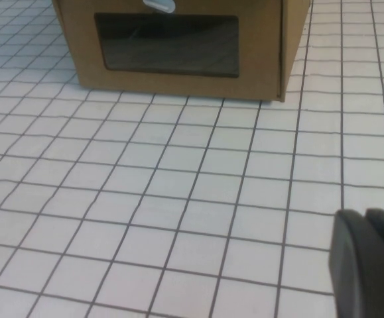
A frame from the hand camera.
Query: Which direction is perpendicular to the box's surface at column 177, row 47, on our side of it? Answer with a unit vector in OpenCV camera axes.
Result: [-0.29, 0.62, -0.73]
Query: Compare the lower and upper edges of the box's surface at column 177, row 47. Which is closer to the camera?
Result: the upper edge
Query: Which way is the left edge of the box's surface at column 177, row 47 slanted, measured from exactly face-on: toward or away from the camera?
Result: away from the camera
